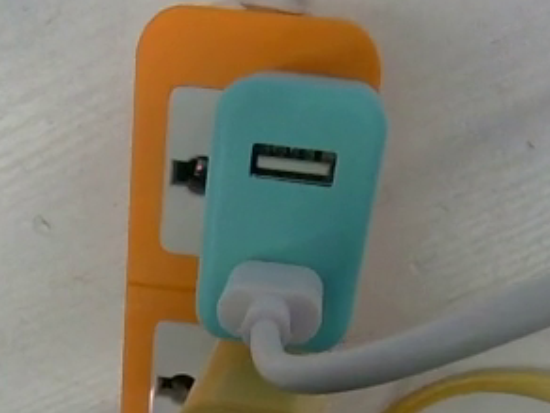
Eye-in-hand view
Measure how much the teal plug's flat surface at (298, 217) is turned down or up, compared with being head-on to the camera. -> 10 deg down
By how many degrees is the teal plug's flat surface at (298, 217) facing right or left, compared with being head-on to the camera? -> 3 deg left
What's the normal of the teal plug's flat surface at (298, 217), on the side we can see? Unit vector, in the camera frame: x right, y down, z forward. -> (-0.07, 0.15, -0.99)
